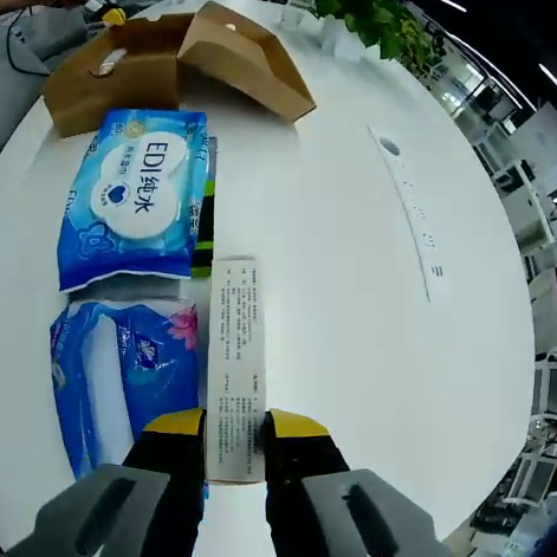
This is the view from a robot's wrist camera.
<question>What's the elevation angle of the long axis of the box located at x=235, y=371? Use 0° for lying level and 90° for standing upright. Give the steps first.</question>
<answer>Ends: lower x=233, y=483; upper x=237, y=259
Axis, upper to lower (right, down, forward): [0.06, 0.89, -0.46]
Up: [0.31, -0.30, -0.90]
Result: 9°.</answer>
